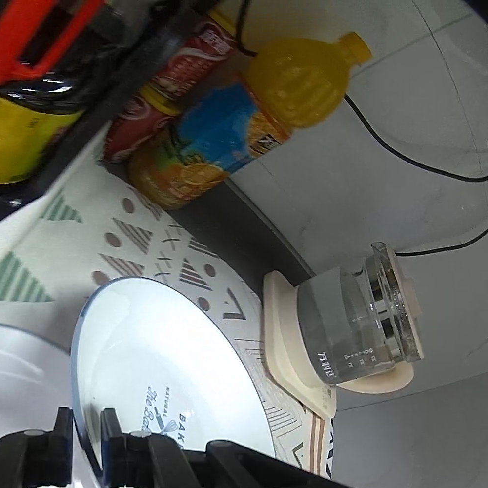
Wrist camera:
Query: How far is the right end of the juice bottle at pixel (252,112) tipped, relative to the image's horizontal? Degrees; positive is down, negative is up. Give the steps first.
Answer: Ends: right (363,41); left (142,195)
Result: -35
